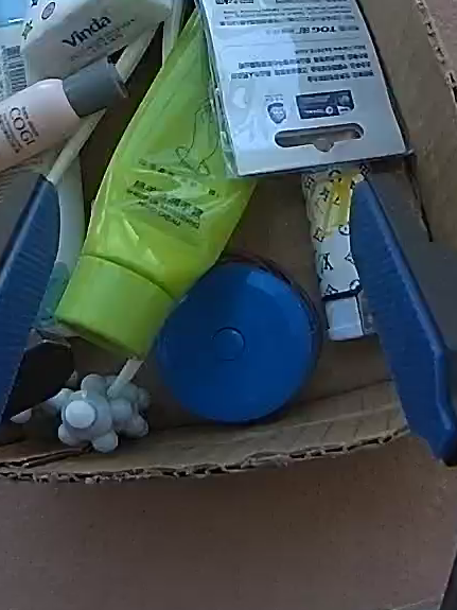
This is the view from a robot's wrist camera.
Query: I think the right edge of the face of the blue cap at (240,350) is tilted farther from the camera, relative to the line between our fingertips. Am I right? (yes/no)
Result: no
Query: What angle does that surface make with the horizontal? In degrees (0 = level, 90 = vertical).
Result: 14°
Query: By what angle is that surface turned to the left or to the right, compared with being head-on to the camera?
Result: 5° to the left
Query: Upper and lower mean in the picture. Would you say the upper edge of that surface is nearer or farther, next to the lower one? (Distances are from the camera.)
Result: nearer
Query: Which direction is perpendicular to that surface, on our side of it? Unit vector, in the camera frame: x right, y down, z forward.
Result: x=-0.10, y=0.13, z=-0.99
